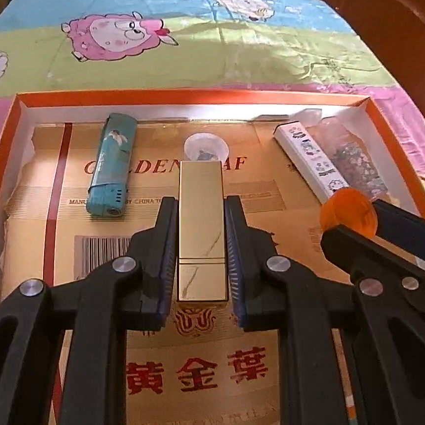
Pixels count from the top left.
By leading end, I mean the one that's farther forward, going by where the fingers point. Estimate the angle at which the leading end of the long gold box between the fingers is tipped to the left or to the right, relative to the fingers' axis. 1° right
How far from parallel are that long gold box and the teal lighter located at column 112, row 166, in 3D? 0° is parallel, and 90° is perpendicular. 6°
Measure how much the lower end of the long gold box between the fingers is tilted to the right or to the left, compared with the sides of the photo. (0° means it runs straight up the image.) 0°
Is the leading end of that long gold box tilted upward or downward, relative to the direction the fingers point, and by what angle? 33° up
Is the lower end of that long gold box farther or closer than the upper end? closer
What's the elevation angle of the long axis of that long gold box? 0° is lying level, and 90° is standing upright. 1°
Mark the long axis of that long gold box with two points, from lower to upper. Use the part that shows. column 201, row 305 and column 202, row 156
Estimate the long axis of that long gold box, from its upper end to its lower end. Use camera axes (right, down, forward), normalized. [0.01, 0.90, -0.44]
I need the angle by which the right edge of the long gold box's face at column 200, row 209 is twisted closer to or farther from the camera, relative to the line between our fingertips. 1° farther
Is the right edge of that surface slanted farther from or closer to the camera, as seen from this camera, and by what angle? 2° farther
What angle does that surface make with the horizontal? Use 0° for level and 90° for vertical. 6°
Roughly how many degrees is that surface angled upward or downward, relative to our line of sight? 28° up
